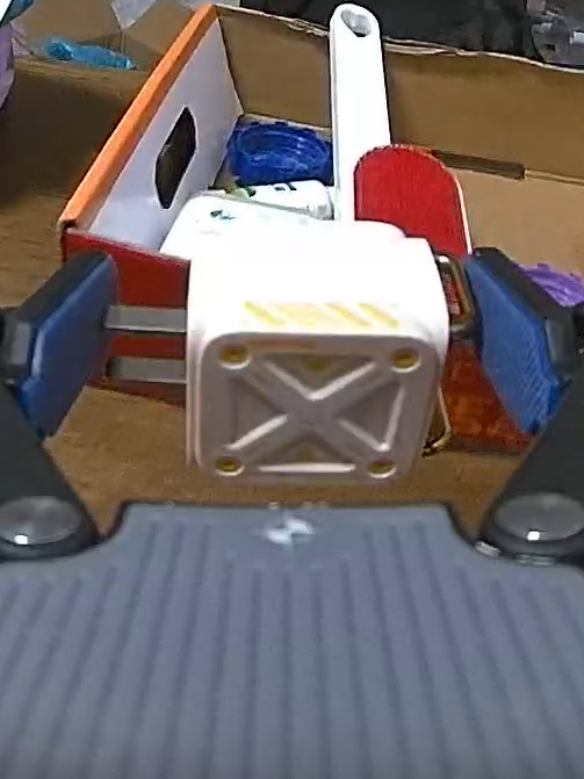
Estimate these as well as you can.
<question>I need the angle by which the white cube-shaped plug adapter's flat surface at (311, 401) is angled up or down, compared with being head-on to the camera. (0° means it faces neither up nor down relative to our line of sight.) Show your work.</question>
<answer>Normal (right, down, forward): x=0.06, y=0.52, z=-0.85
Result: 32 deg down</answer>
